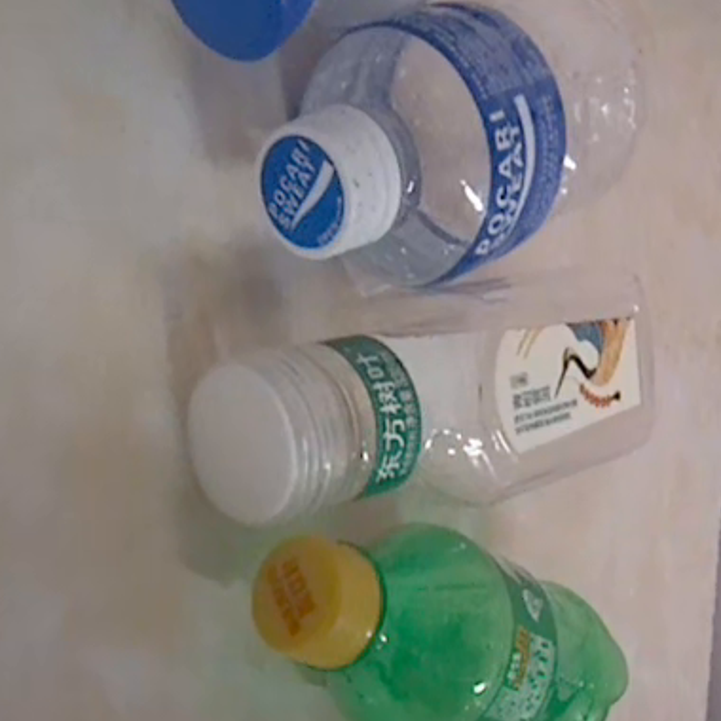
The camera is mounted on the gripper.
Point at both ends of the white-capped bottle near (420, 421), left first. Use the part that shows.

(188, 454) and (650, 387)

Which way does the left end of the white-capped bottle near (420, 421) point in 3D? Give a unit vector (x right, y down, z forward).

(-0.78, 0.08, -0.62)

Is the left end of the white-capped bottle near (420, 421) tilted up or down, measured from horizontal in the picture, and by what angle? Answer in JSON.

{"direction": "down", "degrees": 8}

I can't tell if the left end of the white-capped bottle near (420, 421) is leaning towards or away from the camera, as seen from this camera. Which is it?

towards

